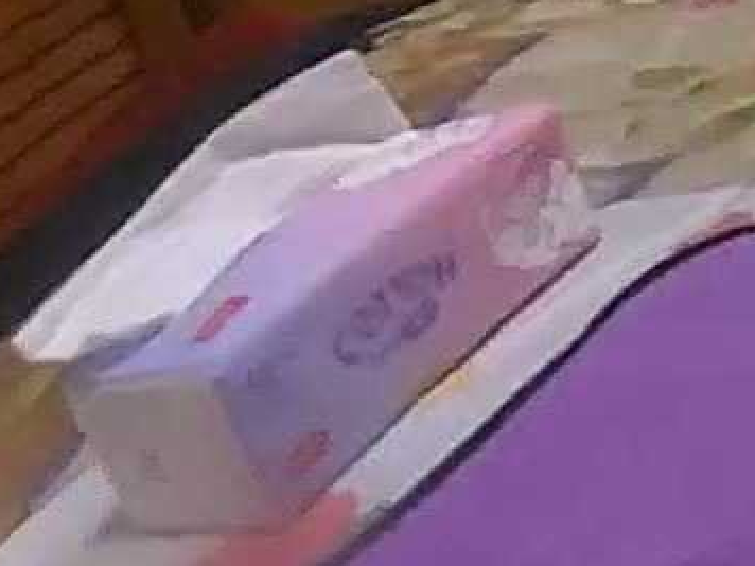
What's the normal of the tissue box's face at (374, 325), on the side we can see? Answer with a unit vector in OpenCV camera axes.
[0.64, -0.04, -0.76]

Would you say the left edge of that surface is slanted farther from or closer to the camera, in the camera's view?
Closer.

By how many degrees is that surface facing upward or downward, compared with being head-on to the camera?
2 deg up.

